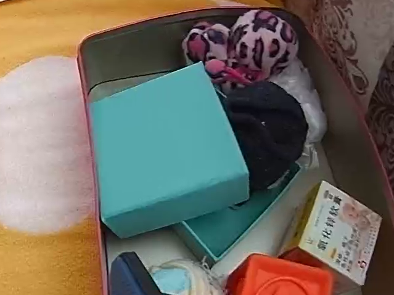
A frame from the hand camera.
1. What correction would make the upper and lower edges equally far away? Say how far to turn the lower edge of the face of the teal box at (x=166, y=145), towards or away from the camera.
turn it 31° away from the camera
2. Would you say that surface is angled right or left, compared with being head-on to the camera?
left
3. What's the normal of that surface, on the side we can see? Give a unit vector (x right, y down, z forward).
(-0.12, -0.51, -0.85)
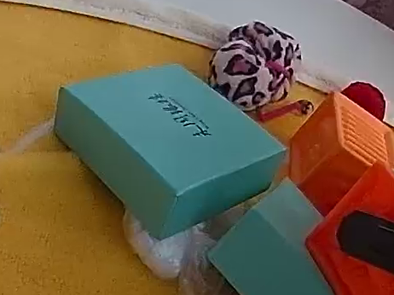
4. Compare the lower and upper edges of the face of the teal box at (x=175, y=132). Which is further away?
upper
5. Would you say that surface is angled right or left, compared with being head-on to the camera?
right
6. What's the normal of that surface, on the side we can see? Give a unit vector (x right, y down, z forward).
(0.32, -0.74, -0.59)
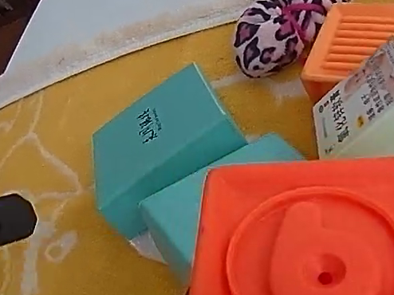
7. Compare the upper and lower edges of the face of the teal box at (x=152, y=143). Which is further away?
upper
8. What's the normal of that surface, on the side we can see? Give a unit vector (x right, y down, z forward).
(-0.52, -0.54, -0.66)
